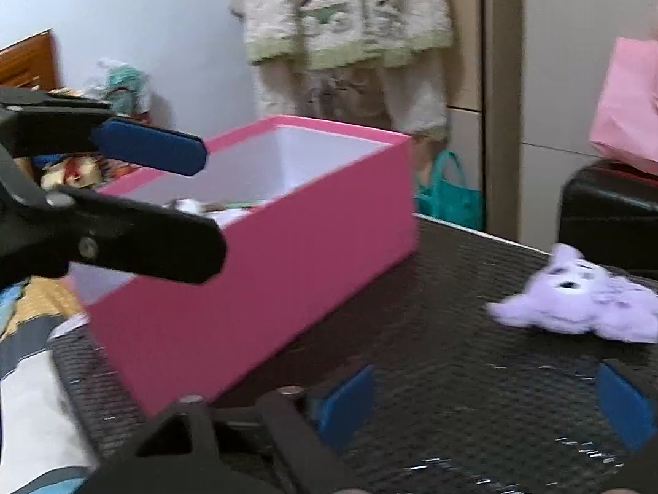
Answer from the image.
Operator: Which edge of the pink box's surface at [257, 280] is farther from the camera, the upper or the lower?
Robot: The lower edge
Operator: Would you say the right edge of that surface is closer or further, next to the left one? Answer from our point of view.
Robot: Further
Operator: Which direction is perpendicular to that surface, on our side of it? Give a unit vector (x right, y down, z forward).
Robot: (0.66, 0.29, -0.70)
